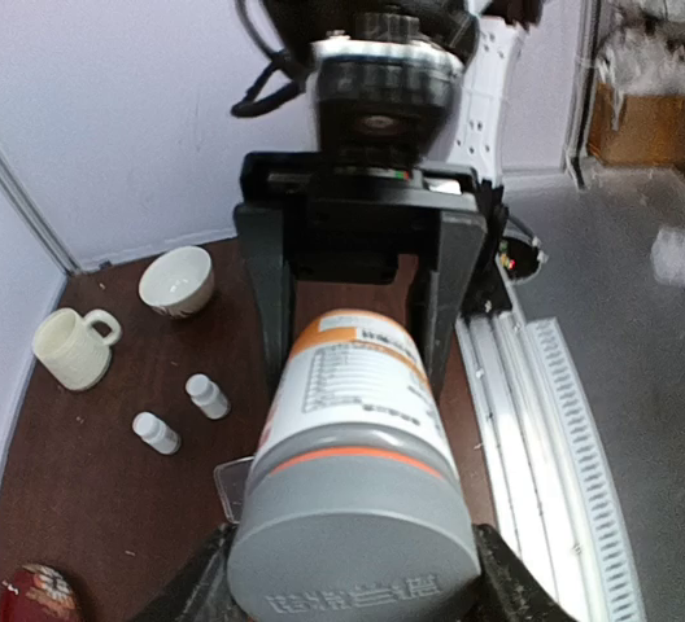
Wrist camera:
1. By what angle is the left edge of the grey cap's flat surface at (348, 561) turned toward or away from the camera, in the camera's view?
2 degrees away
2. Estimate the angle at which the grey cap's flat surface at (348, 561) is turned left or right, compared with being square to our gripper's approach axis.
1 degree left
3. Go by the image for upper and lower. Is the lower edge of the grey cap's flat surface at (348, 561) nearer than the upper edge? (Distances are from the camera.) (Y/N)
N
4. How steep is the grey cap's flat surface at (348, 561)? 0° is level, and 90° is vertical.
54 degrees
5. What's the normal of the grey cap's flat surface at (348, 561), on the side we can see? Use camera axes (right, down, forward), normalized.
[-0.03, 0.25, -0.97]
